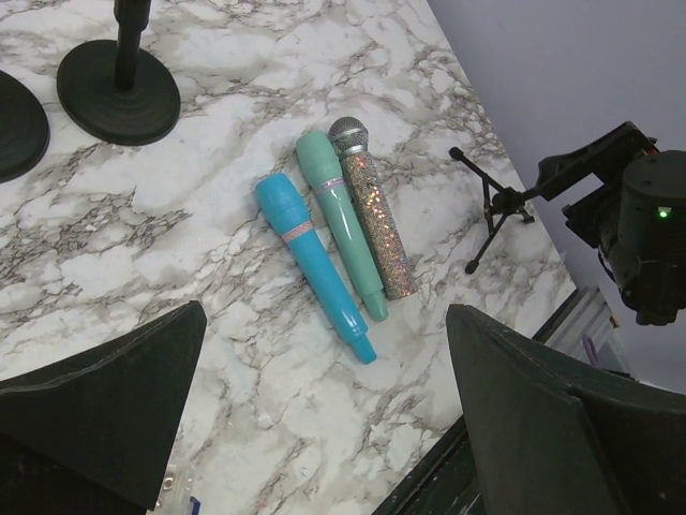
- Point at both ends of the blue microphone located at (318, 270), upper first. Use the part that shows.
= (265, 178) and (371, 361)
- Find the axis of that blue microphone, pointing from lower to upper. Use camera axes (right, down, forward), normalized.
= (-0.49, -0.86, -0.13)
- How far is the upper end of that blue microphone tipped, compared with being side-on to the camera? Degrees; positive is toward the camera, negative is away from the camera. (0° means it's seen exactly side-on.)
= 8
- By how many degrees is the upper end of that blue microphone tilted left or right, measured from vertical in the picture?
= 30 degrees left
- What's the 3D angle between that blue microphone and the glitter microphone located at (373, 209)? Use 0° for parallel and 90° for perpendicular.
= 12 degrees
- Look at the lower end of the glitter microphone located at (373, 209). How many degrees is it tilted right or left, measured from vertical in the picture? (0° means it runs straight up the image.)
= 20 degrees right
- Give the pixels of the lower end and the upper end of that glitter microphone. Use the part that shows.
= (405, 296) and (339, 118)
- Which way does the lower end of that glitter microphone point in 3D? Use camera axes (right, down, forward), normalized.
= (0.35, 0.94, -0.01)
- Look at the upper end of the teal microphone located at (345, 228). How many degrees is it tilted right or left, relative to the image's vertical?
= 22 degrees left
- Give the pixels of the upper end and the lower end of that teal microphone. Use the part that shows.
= (306, 133) and (382, 320)
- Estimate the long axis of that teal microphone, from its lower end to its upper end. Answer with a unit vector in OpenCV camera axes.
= (-0.38, -0.93, -0.04)
